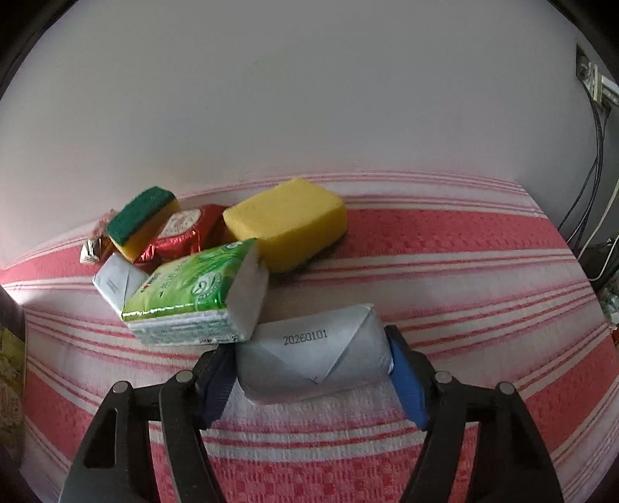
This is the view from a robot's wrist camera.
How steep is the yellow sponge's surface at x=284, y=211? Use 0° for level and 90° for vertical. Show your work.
Normal (right, down, forward): x=-0.03, y=-0.66, z=-0.75
Up: x=-0.06, y=-0.66, z=-0.75
Result: 2 deg
